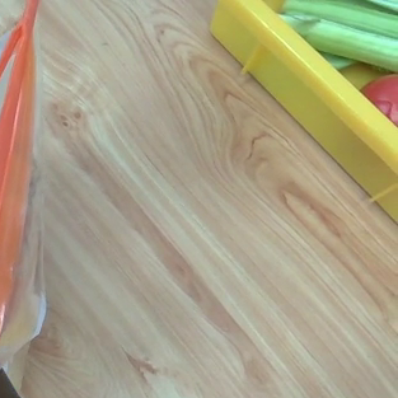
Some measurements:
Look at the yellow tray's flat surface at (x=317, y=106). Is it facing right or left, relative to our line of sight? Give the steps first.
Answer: Normal (right, down, forward): x=-0.76, y=0.59, z=-0.26
Result: Left
